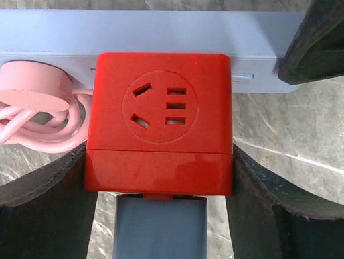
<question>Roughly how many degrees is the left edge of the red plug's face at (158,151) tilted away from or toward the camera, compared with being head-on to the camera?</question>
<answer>6° away from the camera</answer>
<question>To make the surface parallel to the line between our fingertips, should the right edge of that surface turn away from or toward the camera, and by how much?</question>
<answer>Turn it 2° away from the camera</answer>
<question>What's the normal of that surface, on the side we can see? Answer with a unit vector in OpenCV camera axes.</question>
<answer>x=-0.05, y=-0.21, z=-0.98</answer>
